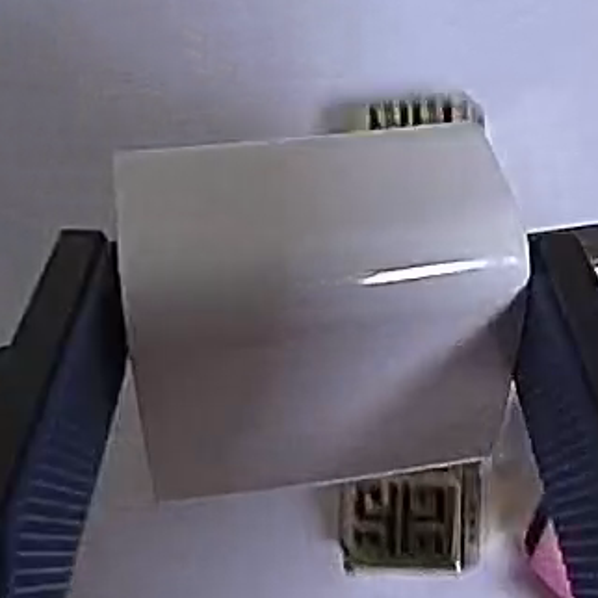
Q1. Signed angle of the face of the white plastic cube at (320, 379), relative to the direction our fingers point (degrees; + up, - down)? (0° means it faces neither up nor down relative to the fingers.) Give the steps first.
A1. Normal (right, down, forward): (0.06, 0.70, -0.71)
Fingers: (0.00, -0.53, 0.85)
Result: -13

